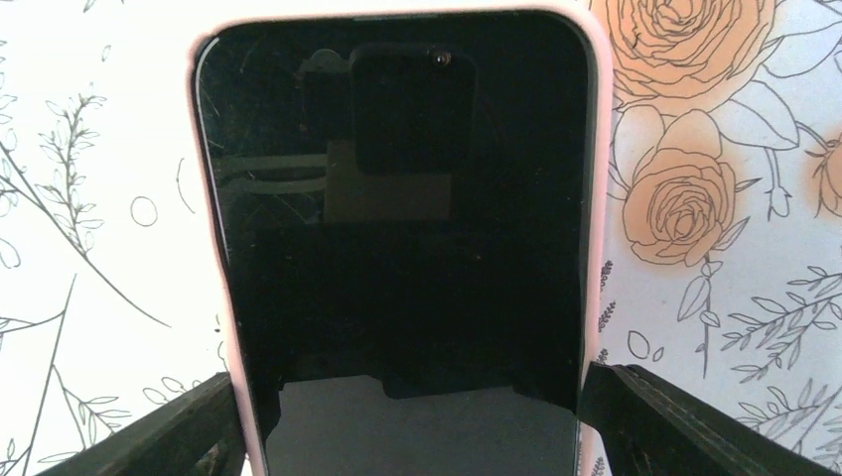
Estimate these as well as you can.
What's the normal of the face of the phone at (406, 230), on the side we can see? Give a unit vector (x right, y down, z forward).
[0.05, 0.25, -0.97]
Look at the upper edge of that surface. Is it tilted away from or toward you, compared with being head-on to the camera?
Toward me
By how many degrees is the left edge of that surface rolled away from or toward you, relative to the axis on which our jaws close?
Toward me by 5°
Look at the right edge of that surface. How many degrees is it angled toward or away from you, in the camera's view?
Away from me by 1°
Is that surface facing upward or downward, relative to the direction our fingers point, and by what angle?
Upward by 10°
